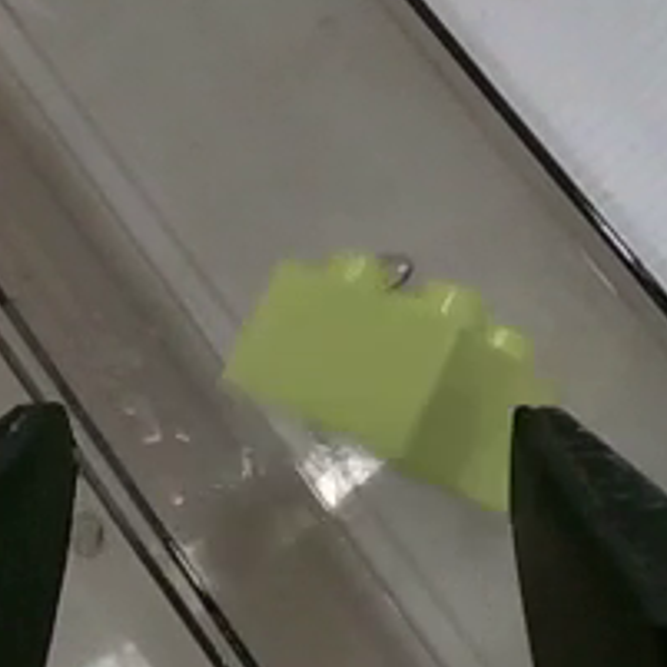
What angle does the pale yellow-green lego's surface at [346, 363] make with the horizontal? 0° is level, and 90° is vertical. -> 2°
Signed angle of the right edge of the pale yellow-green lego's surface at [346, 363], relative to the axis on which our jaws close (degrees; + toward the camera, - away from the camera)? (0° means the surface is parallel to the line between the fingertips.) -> 21
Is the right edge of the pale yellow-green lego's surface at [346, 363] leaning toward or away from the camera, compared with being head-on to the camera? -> toward
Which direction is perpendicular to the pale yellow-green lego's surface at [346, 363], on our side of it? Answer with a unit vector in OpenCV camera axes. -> x=-0.36, y=-0.01, z=-0.93
